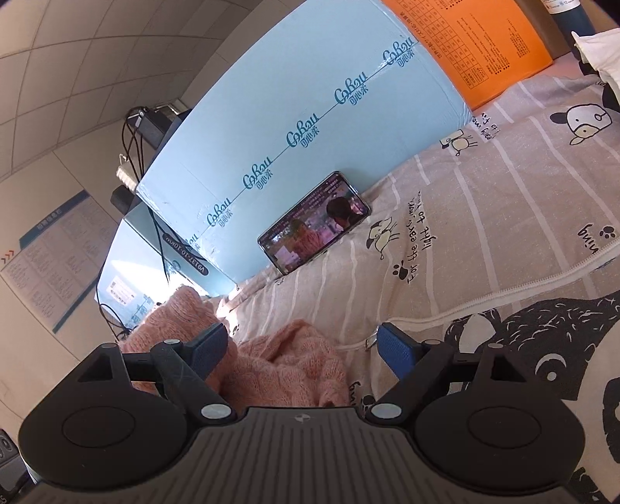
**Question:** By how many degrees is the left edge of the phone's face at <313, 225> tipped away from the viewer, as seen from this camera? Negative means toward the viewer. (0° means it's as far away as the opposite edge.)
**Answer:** 17

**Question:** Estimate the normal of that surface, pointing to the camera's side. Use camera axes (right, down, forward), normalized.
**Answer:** (-0.30, 0.17, -0.94)

